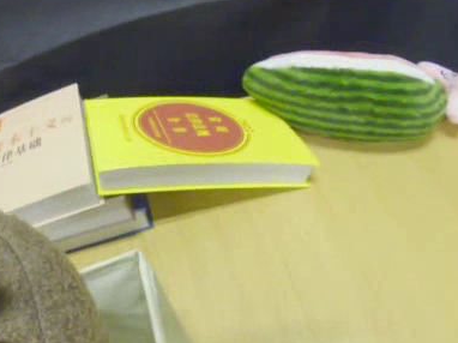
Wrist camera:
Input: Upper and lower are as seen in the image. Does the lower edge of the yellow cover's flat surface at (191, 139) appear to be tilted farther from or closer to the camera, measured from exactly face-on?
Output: Closer to the camera
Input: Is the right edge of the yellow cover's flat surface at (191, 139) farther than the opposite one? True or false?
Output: True
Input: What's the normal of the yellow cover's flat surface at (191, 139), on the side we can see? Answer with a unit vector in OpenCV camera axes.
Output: [0.22, -0.79, -0.57]
